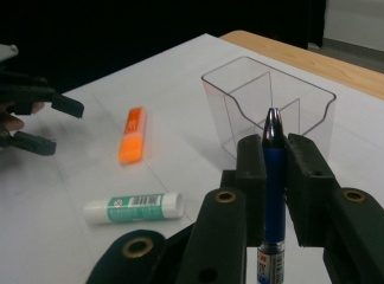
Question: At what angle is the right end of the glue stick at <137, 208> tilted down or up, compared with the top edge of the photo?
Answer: 5° up

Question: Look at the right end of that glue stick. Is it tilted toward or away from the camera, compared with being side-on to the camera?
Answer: Toward

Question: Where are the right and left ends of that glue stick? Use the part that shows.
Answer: <183, 204> and <84, 212>

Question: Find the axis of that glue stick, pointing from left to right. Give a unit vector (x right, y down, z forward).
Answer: x=0.95, y=-0.10, z=-0.29

